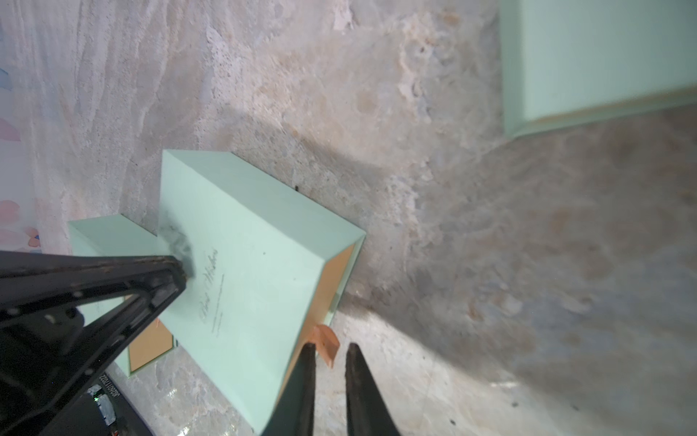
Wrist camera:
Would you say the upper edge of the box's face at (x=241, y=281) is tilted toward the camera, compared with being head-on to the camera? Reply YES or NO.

YES

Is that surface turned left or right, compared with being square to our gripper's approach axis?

left

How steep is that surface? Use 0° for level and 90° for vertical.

1°

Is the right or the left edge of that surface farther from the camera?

left

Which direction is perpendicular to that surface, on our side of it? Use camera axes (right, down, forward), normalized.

x=-0.44, y=0.15, z=-0.89

